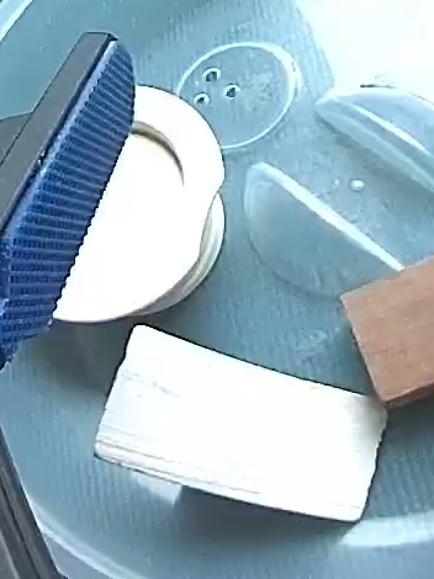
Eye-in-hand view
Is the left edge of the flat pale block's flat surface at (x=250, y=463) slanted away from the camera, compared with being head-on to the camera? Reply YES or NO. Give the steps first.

Normal (right, down, forward): (0.38, -0.16, -0.91)
Result: NO

